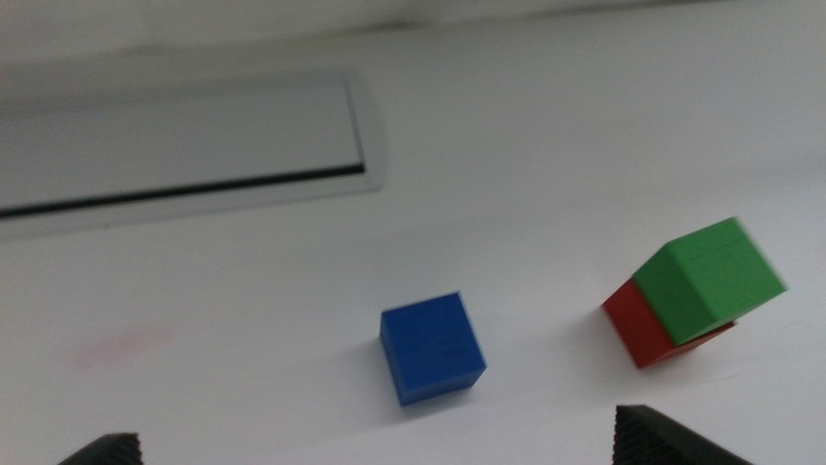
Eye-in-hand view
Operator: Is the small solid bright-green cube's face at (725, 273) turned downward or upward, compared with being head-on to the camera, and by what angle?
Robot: Upward by 22°
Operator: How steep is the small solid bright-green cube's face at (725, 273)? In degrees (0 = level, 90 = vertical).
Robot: 3°
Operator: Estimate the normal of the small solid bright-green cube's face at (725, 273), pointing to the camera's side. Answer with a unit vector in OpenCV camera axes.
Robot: [0.03, -0.39, -0.92]
